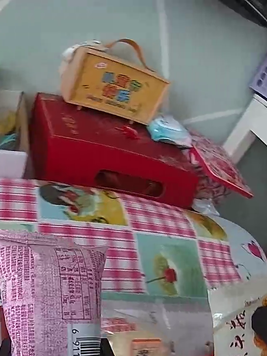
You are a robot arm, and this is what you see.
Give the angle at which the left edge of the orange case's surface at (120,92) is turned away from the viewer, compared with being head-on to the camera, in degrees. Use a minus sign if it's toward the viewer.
-19
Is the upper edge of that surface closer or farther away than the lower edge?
Closer
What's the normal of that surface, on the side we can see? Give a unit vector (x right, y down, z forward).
[0.31, 0.61, -0.73]
